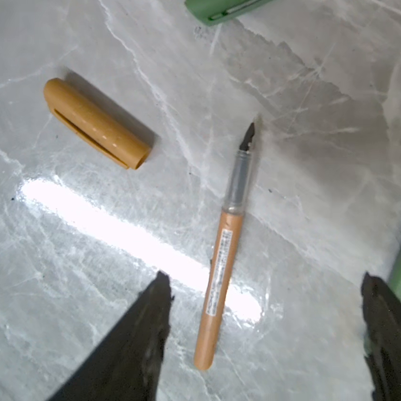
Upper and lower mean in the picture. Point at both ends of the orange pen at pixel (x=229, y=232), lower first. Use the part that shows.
(x=200, y=370) and (x=251, y=122)
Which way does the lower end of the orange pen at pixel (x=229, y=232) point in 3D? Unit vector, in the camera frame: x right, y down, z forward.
(-0.18, 0.92, 0.35)
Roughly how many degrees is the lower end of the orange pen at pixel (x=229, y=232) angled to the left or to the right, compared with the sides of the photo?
12 degrees to the left
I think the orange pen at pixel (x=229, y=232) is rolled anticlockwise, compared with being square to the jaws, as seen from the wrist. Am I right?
nope
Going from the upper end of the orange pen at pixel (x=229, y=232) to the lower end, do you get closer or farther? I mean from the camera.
farther
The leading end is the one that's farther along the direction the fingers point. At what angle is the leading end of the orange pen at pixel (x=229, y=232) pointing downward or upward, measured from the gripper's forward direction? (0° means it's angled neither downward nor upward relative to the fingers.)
68 degrees upward
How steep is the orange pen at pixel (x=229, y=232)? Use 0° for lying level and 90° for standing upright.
1 degree
